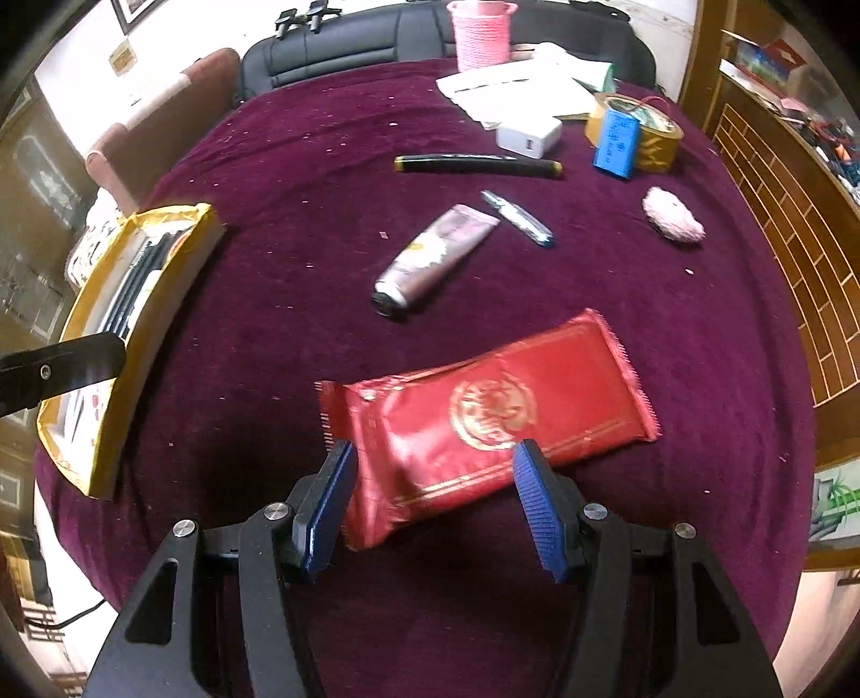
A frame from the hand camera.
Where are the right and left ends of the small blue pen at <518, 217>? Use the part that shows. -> <553, 244> and <481, 192>
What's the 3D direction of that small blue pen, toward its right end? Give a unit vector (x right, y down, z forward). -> x=0.63, y=0.69, z=-0.36
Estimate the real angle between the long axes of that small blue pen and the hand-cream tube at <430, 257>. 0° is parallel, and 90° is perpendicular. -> 76°.
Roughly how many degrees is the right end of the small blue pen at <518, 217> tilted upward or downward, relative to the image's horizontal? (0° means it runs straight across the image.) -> 36° down.
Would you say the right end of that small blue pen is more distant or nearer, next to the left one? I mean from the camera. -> Nearer.
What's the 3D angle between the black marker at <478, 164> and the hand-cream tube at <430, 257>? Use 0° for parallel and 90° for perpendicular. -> 61°.
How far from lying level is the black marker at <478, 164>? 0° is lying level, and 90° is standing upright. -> 0°.
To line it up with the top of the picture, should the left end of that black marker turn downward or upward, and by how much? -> Turn it 2° down.
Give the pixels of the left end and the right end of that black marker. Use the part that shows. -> <394, 164> and <562, 171>
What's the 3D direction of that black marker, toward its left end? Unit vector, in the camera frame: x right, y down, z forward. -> x=-0.99, y=-0.08, z=0.15
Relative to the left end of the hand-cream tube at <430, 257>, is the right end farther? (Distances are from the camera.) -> Yep.
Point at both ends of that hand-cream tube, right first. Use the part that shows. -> <488, 207> and <375, 310>
